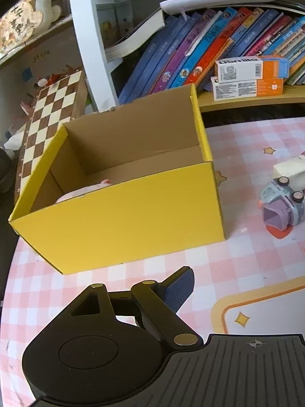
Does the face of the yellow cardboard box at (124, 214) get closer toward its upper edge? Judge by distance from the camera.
Yes
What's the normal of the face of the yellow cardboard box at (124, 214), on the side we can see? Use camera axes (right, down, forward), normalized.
x=-0.02, y=0.70, z=-0.71
